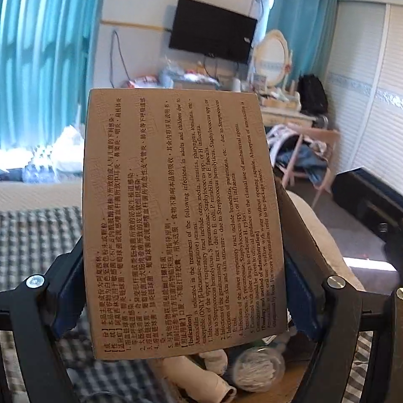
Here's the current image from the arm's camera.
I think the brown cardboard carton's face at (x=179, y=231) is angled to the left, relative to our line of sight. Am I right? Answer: nope
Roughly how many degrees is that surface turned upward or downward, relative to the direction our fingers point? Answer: upward by 32°
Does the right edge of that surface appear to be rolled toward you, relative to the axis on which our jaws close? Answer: nope
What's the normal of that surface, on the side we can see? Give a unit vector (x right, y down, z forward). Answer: [0.23, -0.14, -0.96]
